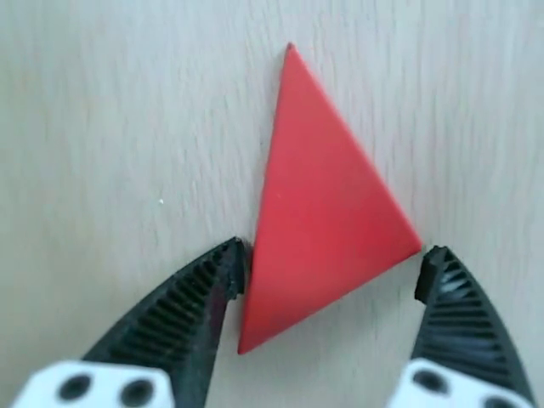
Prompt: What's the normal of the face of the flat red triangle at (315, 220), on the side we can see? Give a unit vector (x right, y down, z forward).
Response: (0.06, 0.32, -0.94)

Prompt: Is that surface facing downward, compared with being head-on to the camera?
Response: yes

